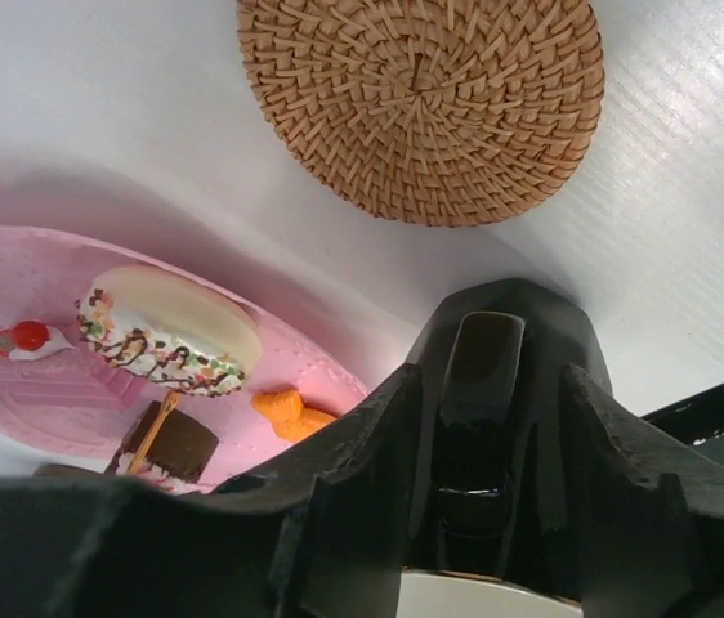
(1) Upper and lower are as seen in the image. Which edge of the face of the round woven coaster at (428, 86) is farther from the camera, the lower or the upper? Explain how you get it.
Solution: Normal (right, down, forward): (-0.31, 0.75, -0.59)
Result: The lower edge.
